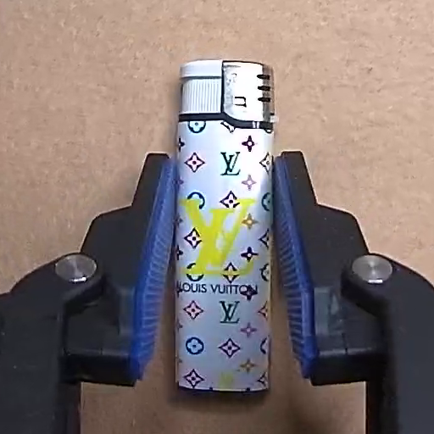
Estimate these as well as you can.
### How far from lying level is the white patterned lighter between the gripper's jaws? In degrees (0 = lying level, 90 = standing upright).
0°.

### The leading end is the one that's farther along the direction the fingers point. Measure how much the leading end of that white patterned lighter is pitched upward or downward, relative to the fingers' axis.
Upward by 57°.

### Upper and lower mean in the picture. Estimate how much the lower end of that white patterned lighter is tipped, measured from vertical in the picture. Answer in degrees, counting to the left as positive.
1

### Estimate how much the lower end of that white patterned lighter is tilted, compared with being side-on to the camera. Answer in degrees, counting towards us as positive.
-4

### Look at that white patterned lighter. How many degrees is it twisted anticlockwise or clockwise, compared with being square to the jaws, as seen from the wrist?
Clockwise by 1°.

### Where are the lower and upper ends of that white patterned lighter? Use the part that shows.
220,394 and 227,59

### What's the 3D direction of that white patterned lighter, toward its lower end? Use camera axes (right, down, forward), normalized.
(-0.02, 1.00, 0.04)

